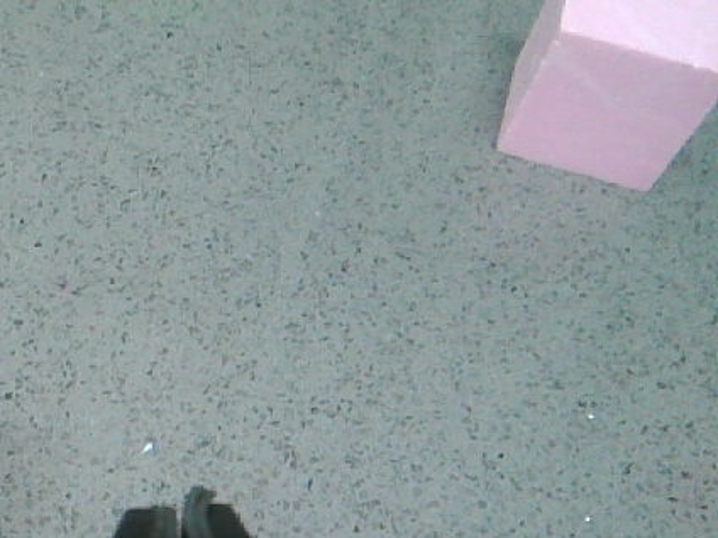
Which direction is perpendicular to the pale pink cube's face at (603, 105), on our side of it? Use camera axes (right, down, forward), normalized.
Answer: [-0.24, 0.72, -0.65]
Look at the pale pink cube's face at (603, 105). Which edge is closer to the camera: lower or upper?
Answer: upper
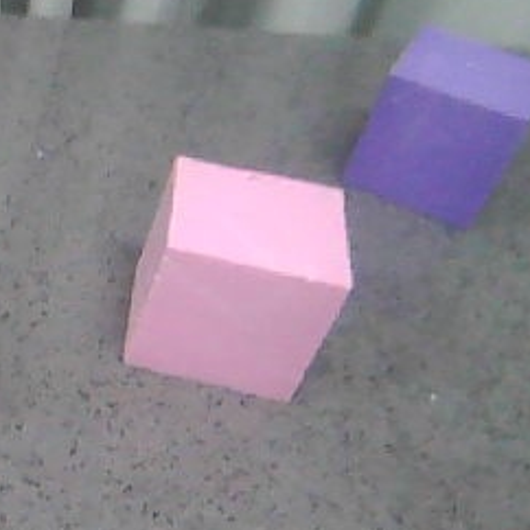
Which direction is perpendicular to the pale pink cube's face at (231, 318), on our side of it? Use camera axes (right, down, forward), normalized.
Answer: [-0.02, 0.61, -0.80]
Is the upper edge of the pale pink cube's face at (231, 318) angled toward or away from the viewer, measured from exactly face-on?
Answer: toward
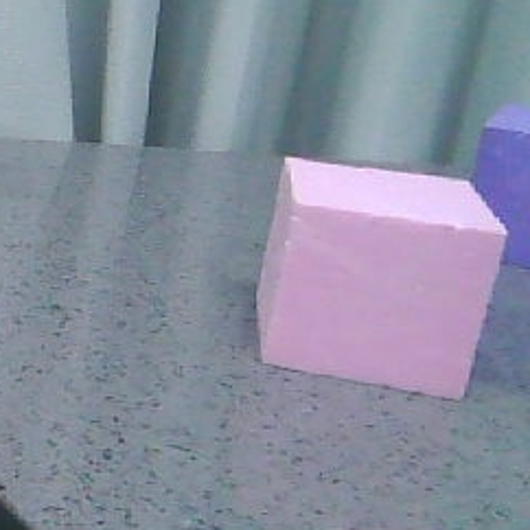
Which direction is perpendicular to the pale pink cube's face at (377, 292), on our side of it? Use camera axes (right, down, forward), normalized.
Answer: [0.00, 0.34, -0.94]
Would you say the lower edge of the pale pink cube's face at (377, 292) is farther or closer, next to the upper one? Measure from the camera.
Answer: farther
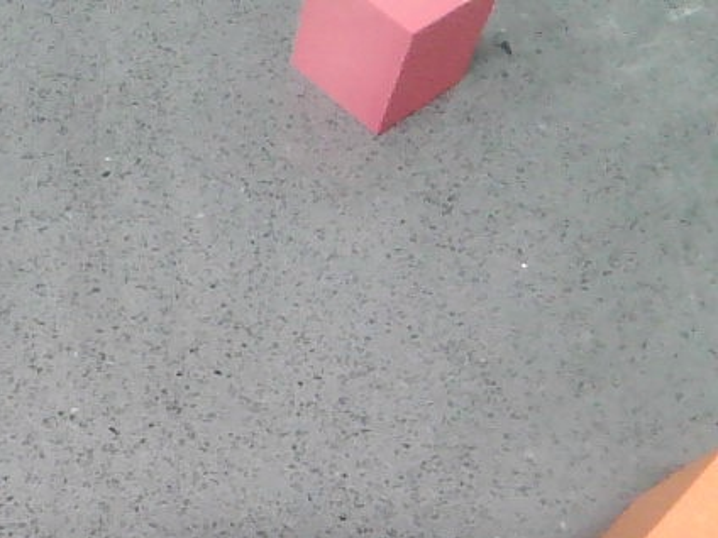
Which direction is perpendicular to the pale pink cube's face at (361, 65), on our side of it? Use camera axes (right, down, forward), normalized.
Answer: [-0.68, 0.50, -0.54]
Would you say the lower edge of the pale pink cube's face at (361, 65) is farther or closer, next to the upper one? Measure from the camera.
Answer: farther
